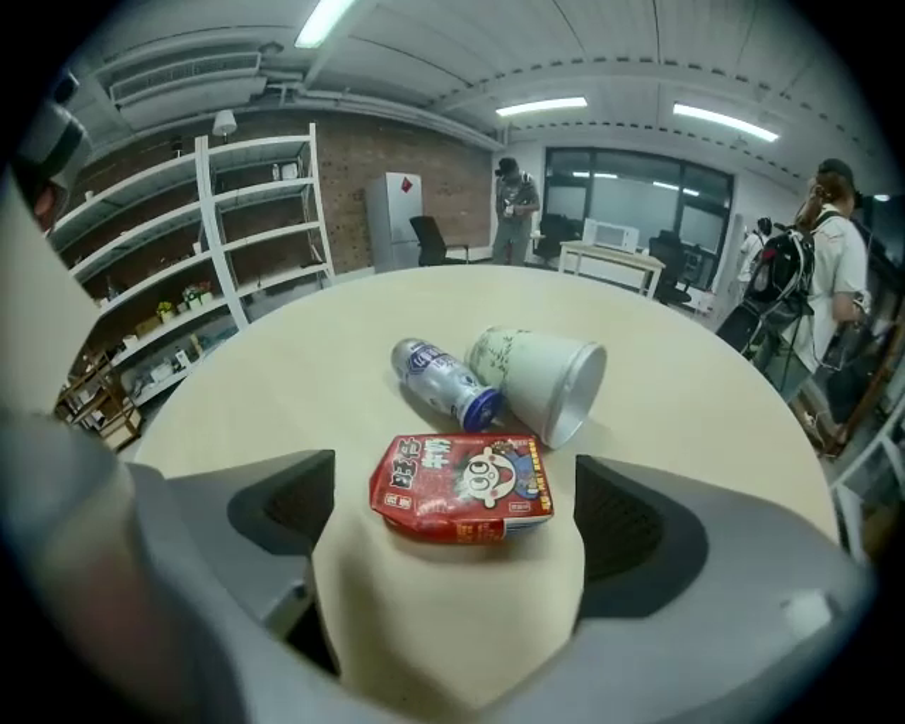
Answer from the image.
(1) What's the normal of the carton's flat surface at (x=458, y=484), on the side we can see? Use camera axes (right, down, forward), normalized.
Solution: [-0.05, -0.82, -0.57]
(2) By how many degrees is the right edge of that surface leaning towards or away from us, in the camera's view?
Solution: Towards by 2°
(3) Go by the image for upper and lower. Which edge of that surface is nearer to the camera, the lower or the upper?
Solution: Lower
